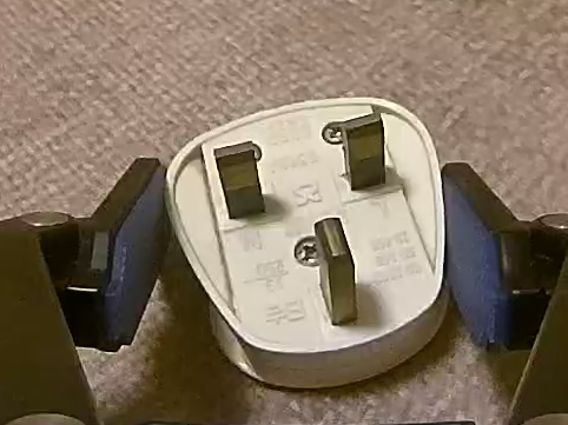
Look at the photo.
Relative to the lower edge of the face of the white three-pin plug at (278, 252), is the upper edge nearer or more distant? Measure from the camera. More distant.
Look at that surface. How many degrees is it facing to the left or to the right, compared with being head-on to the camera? Left by 6°.
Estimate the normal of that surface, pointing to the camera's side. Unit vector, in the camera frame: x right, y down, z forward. x=-0.09, y=-0.48, z=-0.88
